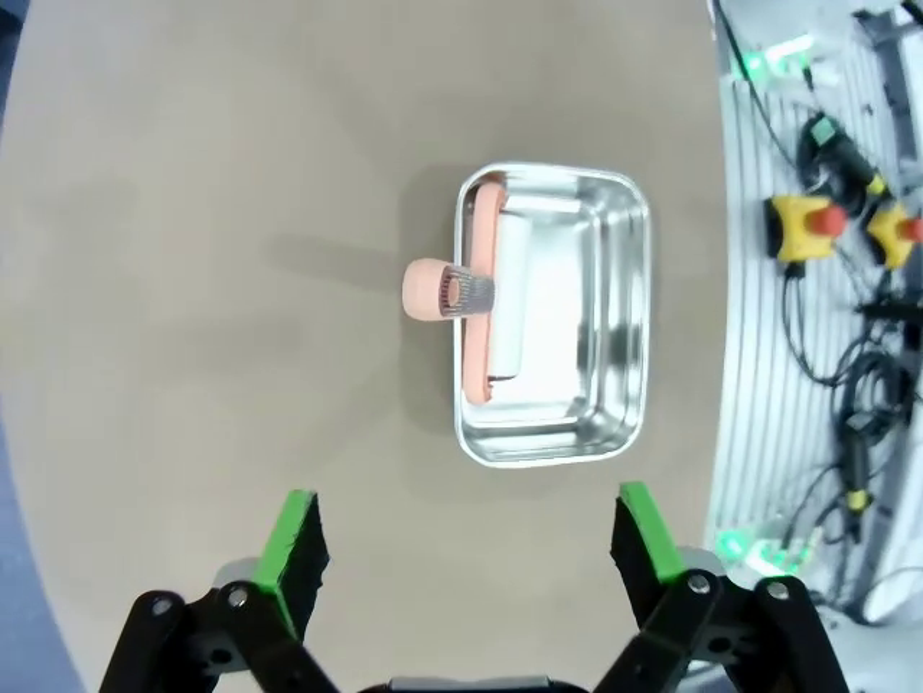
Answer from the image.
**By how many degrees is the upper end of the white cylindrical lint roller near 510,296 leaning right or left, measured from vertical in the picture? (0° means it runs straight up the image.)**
right by 4°

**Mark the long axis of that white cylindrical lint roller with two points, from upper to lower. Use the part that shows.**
516,213 and 503,379

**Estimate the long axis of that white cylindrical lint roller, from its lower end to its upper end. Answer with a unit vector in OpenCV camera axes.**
[0.08, -0.99, -0.09]

